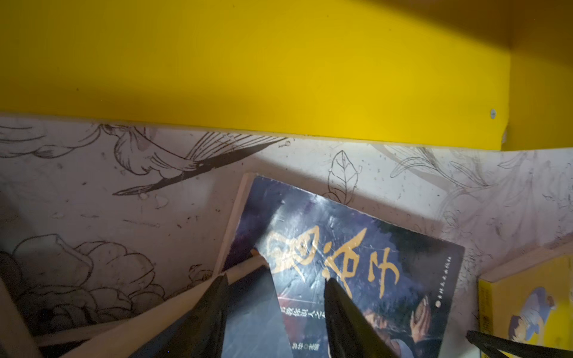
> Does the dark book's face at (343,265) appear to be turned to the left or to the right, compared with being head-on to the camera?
Right
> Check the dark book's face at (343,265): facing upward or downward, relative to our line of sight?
Down
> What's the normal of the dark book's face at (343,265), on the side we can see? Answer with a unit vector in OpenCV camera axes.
(0.36, 0.09, -0.93)
